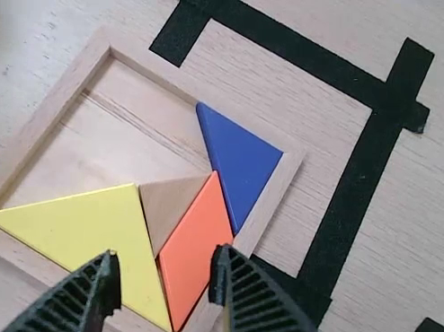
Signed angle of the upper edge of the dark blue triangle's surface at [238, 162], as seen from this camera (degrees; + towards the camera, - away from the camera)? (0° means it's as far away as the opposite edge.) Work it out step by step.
Normal (right, down, forward): x=0.27, y=-0.33, z=-0.91
Result: -20
